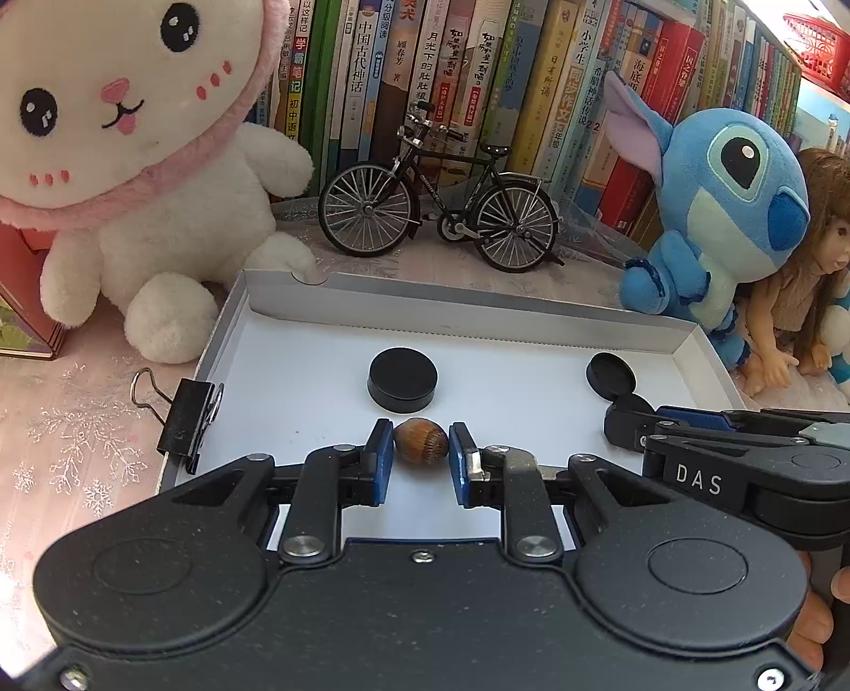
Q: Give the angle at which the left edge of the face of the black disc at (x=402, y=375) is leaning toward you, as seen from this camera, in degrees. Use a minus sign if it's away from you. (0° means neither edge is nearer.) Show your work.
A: Normal (right, down, forward): x=0.18, y=-0.63, z=-0.76
Result: 10
